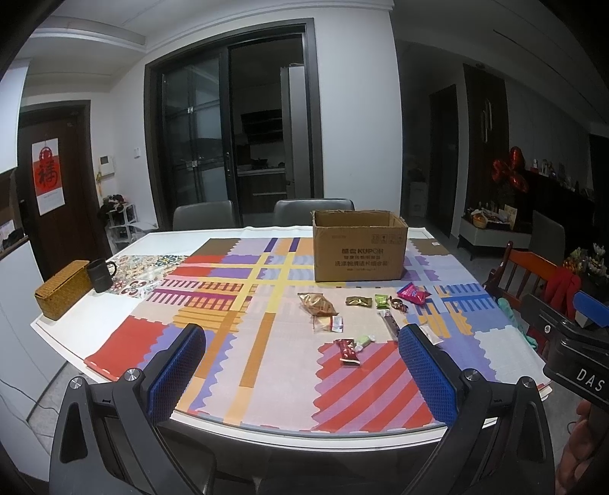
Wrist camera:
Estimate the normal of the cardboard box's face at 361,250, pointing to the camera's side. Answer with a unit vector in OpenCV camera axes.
[-0.06, 0.43, -0.90]
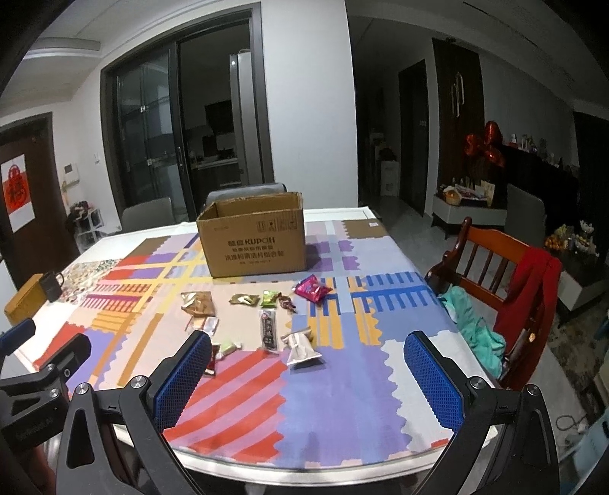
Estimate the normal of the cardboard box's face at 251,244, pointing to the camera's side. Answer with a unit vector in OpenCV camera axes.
[0.03, 0.48, -0.87]
